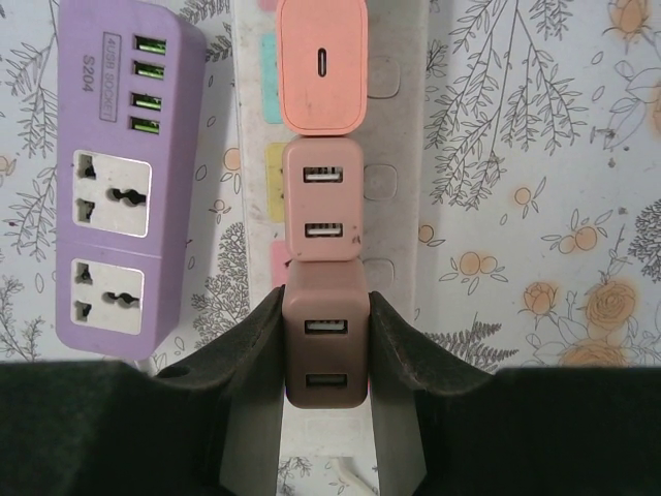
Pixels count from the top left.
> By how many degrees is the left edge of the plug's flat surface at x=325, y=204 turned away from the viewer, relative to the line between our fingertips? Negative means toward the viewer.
0
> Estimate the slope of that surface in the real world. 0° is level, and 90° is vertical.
2 degrees
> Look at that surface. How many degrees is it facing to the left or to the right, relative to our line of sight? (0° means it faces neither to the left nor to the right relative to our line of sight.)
to the left by 1 degree
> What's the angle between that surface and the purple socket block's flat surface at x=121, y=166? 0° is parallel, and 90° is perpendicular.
2 degrees
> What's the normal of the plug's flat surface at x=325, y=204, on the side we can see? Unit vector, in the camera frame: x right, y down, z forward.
x=-0.01, y=0.24, z=-0.97
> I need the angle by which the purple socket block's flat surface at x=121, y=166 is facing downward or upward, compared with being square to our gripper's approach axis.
upward by 34 degrees
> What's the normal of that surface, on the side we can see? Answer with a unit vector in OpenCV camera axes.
x=-0.01, y=0.27, z=-0.96
